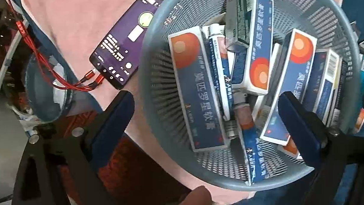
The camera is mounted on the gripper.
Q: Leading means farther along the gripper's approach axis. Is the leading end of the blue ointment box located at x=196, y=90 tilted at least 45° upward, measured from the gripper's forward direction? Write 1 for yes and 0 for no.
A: 1
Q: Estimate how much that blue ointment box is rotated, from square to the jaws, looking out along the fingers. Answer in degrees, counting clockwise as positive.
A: -15
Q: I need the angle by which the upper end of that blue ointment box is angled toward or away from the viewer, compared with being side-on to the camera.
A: away by 3°
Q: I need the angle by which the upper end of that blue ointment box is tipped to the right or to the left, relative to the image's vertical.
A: left by 12°
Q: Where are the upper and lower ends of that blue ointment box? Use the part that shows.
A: x=184, y=28 and x=210, y=151
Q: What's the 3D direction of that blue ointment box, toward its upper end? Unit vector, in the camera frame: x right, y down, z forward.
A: x=-0.20, y=-0.98, z=0.00
